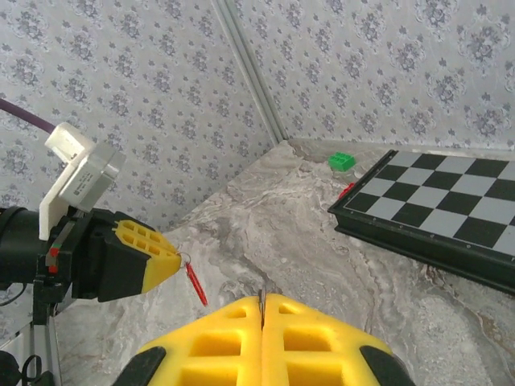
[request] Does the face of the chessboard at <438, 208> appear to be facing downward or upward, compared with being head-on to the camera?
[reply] upward
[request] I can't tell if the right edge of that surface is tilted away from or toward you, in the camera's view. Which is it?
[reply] toward me
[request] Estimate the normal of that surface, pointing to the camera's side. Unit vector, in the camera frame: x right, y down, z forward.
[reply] (-0.40, -0.79, -0.47)
